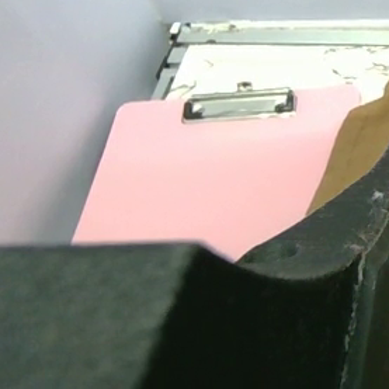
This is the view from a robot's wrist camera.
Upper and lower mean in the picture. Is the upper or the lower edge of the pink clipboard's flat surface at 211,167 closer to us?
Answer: The lower edge
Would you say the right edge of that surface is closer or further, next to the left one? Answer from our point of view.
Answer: Closer
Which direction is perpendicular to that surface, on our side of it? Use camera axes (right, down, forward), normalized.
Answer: (-0.33, -0.51, -0.79)
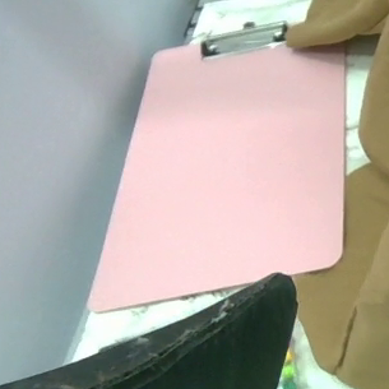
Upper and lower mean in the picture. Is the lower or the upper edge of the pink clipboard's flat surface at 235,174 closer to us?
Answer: The lower edge
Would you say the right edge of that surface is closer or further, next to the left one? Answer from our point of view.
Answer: Closer
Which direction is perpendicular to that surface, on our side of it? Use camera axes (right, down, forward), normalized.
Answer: (-0.52, -0.54, -0.67)
